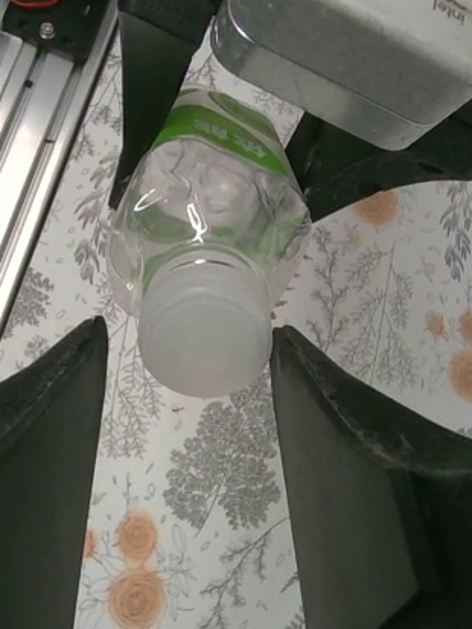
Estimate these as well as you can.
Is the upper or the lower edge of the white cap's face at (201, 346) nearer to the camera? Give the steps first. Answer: Normal (right, down, forward): (0.06, 0.49, -0.87)
Result: the upper edge
